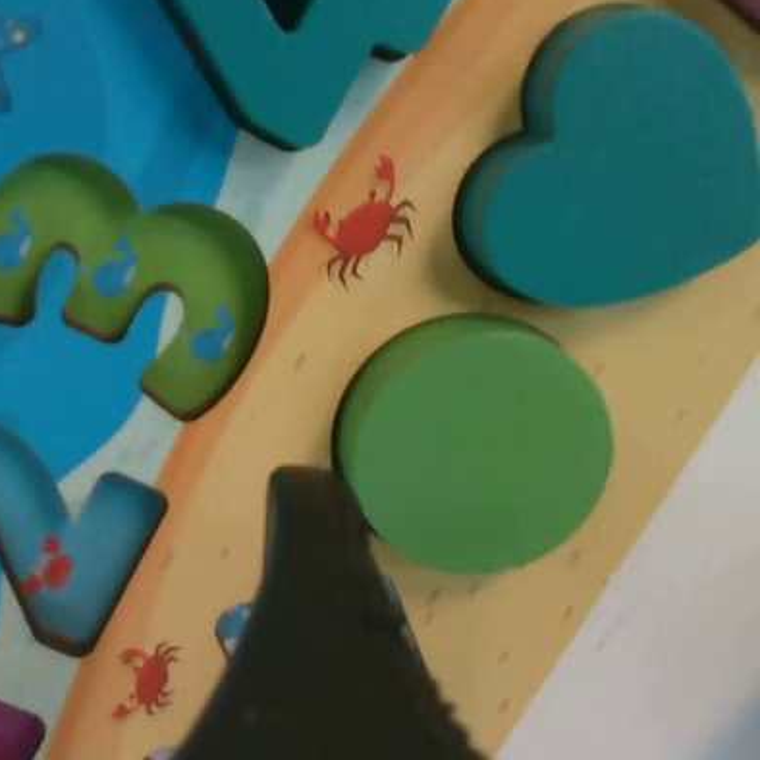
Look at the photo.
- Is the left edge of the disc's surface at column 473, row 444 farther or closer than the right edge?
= Closer.
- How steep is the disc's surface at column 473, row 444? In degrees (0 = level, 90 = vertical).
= 0°.
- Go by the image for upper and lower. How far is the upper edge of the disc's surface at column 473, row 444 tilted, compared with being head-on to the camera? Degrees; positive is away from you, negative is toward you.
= -21
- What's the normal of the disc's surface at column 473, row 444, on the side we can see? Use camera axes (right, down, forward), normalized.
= x=0.19, y=0.31, z=-0.93
